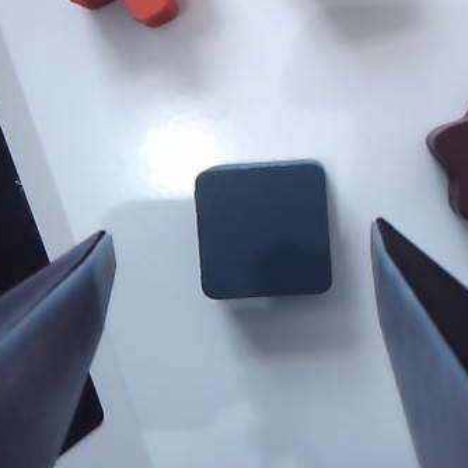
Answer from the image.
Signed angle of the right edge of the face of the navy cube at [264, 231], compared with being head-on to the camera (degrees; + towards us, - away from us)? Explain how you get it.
Normal (right, down, forward): x=-0.13, y=0.17, z=-0.98
Result: 5
